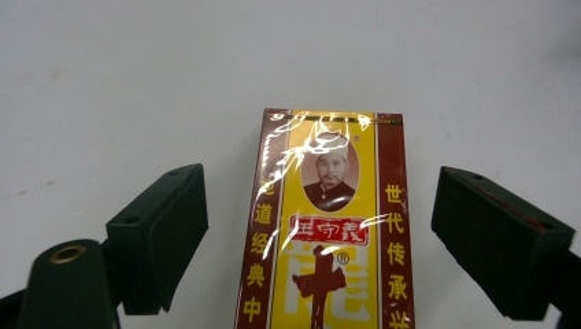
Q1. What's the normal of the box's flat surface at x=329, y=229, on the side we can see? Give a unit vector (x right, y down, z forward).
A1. x=-0.05, y=-0.38, z=-0.93

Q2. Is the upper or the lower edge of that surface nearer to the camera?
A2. lower

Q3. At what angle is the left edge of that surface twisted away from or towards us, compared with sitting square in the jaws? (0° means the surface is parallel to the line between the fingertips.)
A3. away by 3°

